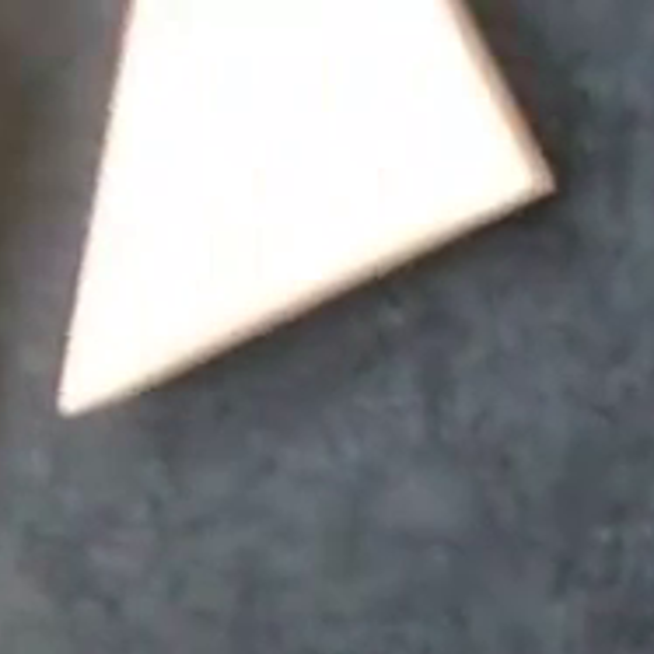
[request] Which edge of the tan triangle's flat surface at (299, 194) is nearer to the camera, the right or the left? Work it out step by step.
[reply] Normal (right, down, forward): [-0.30, 0.04, -0.95]
Result: Right
